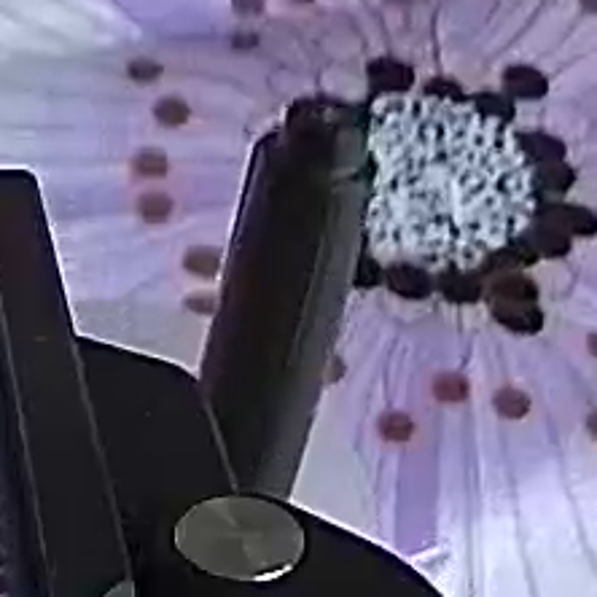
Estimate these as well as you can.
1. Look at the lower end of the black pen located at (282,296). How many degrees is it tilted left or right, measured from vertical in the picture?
9 degrees left
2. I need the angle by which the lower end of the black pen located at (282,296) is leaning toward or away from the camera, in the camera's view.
28 degrees away
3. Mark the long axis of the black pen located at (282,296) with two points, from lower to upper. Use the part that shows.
(246,495) and (313,96)
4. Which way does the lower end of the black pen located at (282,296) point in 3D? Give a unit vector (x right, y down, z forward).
x=-0.14, y=0.87, z=0.47
